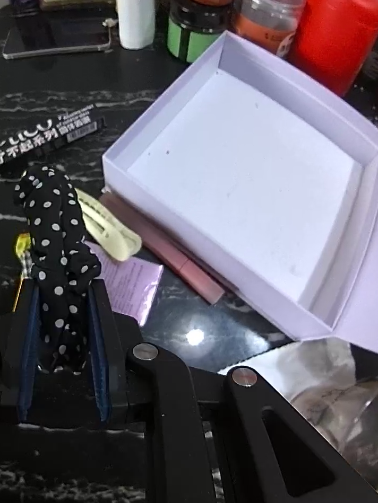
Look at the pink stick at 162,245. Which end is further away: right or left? The left end.
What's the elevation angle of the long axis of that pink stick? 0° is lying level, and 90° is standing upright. 1°.
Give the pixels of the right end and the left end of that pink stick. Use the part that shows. 219,300 and 104,192
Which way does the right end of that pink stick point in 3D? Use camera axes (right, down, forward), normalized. [0.74, 0.67, -0.08]
